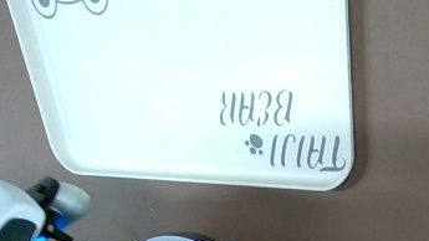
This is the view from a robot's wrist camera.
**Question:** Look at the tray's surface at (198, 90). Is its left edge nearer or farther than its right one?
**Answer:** farther

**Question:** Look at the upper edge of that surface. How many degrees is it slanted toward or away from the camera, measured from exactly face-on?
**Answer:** 4° toward the camera

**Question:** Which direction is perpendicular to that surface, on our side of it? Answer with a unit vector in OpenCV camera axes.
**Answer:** (-0.65, 0.09, -0.75)

